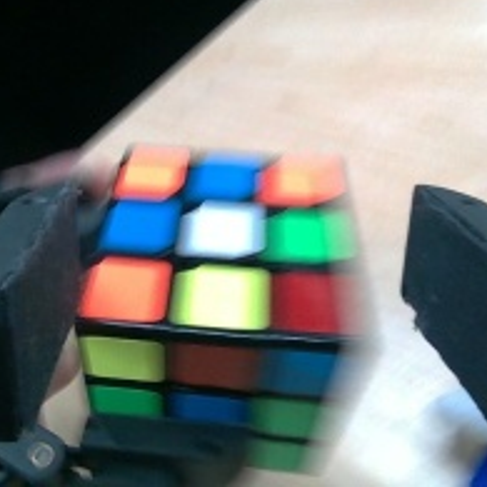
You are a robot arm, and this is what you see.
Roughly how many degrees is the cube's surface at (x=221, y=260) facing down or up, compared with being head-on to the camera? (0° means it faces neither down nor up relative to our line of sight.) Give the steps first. Normal (right, down, forward): x=0.11, y=-0.66, z=-0.74
Result: 40 degrees up
